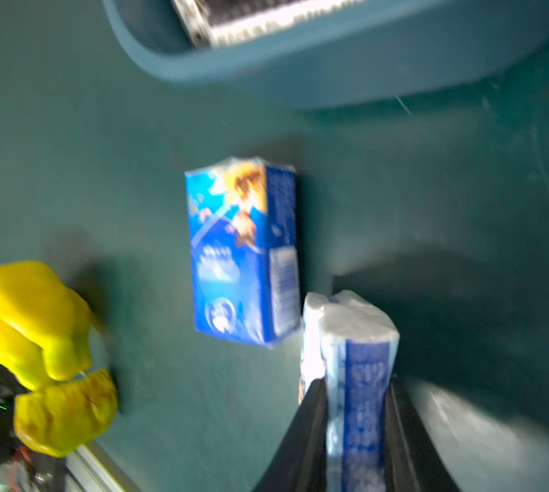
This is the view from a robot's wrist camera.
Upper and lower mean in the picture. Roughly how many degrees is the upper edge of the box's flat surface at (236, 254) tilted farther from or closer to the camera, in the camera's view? 6 degrees closer to the camera.
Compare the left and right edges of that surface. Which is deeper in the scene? The left edge.
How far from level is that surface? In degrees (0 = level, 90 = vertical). 3 degrees.
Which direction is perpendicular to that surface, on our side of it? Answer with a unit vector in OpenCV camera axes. (-0.59, 0.06, -0.80)
